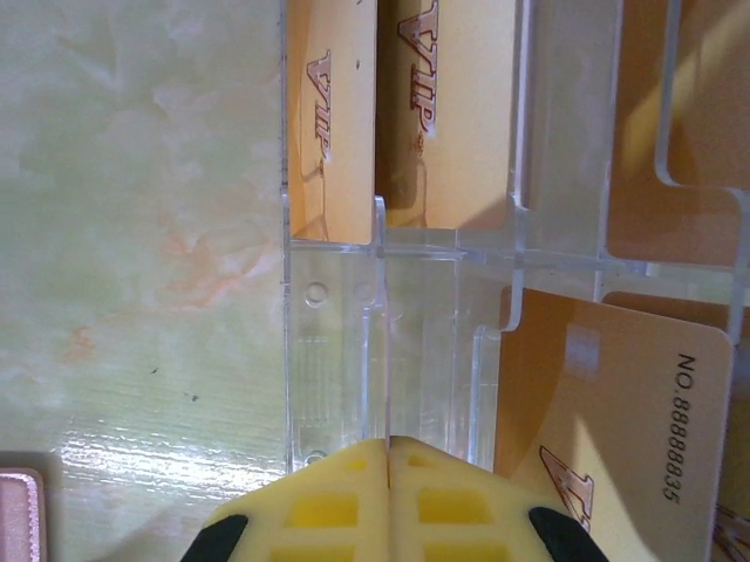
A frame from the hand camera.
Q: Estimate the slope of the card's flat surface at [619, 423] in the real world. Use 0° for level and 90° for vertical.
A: 72 deg
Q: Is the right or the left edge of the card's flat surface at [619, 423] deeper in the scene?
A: Left
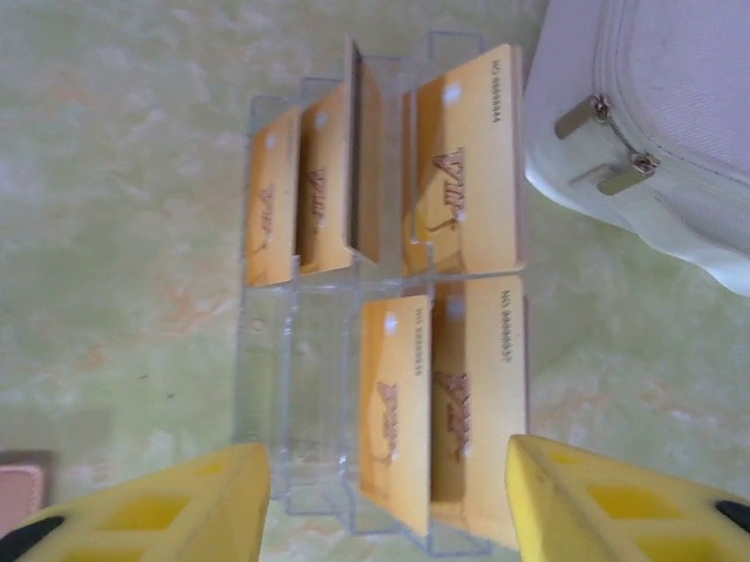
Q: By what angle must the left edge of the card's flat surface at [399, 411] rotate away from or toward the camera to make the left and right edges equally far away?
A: Turn it toward the camera by 58 deg
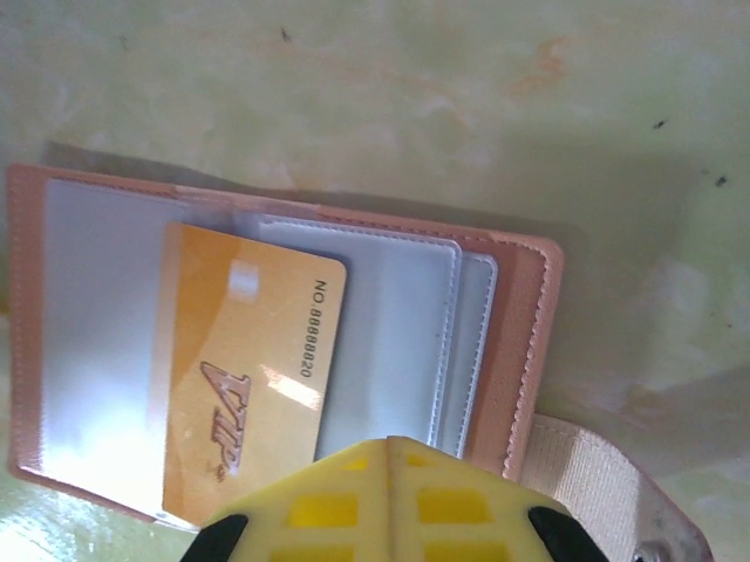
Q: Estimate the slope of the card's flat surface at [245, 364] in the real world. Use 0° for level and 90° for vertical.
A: 2 deg
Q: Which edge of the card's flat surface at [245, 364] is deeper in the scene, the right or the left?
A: Left
